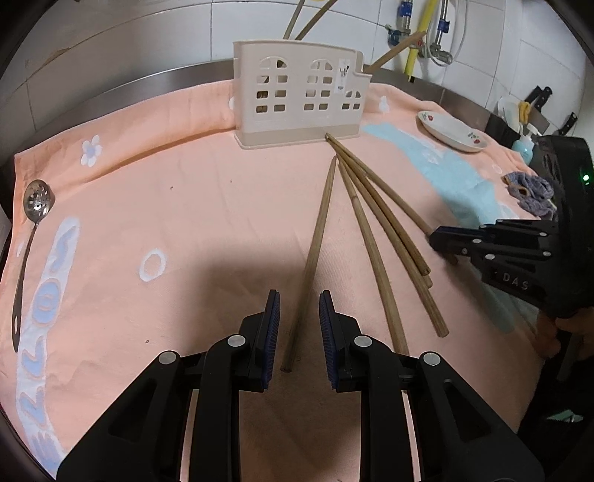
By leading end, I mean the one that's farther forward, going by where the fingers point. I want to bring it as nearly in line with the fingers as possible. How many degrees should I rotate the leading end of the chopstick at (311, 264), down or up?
Turn it 33° down
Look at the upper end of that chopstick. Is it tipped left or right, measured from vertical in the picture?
Right
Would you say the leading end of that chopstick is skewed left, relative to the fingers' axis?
Nope
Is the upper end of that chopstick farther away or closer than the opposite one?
Farther away
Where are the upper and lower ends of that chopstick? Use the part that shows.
(334, 155) and (285, 372)
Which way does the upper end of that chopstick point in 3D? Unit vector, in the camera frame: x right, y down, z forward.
(0.22, -0.73, 0.65)
